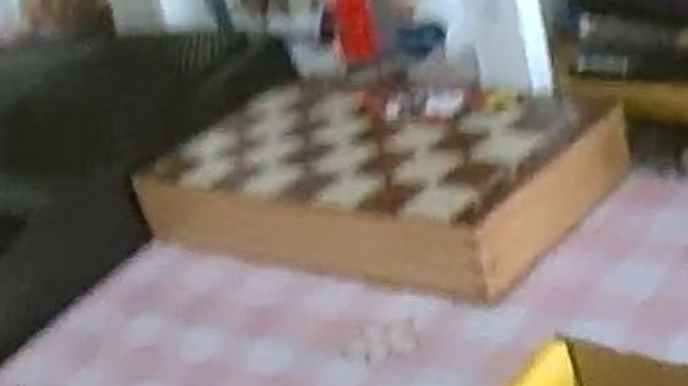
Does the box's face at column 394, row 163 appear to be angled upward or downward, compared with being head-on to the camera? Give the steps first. Normal (right, down, forward): x=-0.28, y=-0.86, z=-0.43
Result: Up.
